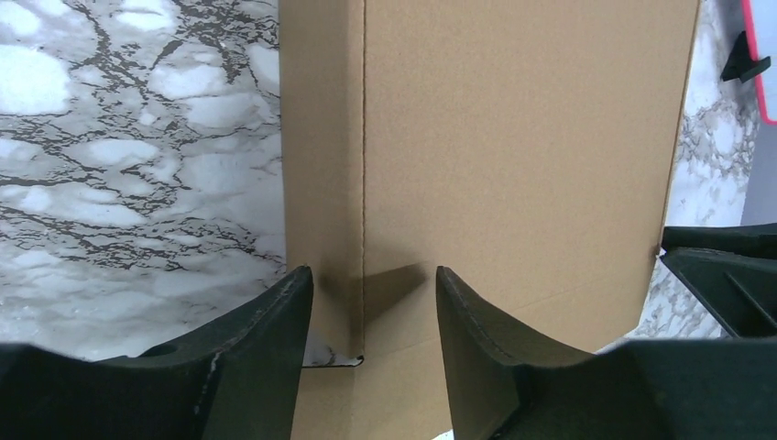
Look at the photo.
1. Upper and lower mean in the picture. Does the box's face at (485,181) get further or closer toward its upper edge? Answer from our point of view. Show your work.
Normal (right, down, forward): (0.57, 0.18, -0.80)
Result: closer
